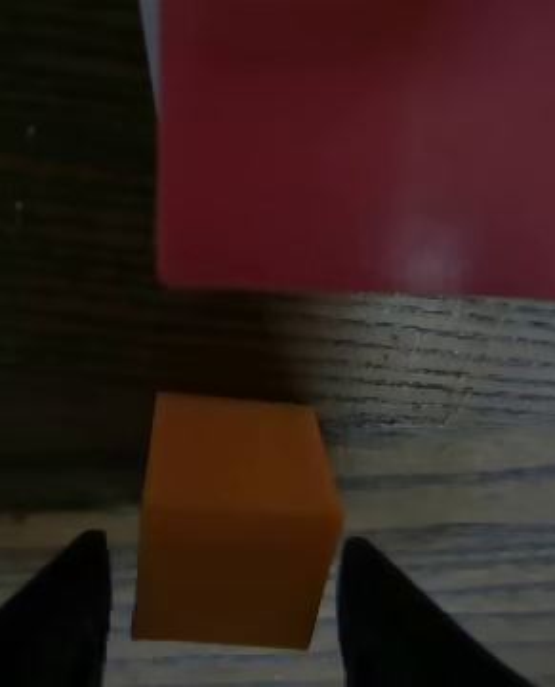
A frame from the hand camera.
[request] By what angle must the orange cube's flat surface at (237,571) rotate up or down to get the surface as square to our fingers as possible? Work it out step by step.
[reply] Normal (right, down, forward): [0.10, 0.36, -0.93]
Fingers: [-0.02, -0.45, 0.89]
Result: Turn it 5 degrees down.
